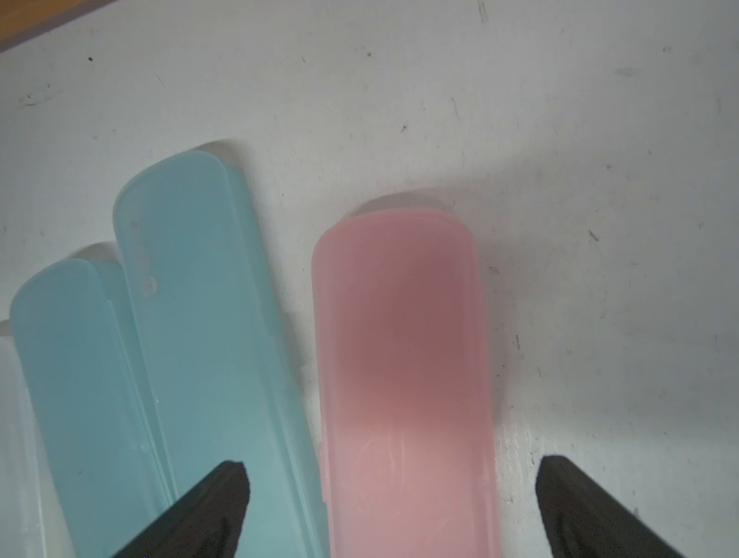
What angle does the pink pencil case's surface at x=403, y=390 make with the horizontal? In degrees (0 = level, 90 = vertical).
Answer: 1°
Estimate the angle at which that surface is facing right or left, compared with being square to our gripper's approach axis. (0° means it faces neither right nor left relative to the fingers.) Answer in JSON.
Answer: {"direction": "left", "degrees": 14}
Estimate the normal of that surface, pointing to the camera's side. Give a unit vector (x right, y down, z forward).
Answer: [-0.19, 0.02, -0.98]
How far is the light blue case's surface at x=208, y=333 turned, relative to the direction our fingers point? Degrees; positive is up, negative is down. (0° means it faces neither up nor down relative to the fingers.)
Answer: 27
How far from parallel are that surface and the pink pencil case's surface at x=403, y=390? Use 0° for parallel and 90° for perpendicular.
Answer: 3°
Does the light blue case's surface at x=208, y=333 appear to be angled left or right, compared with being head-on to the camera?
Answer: left
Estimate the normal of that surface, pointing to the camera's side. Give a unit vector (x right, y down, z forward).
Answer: [-0.18, -0.03, -0.98]
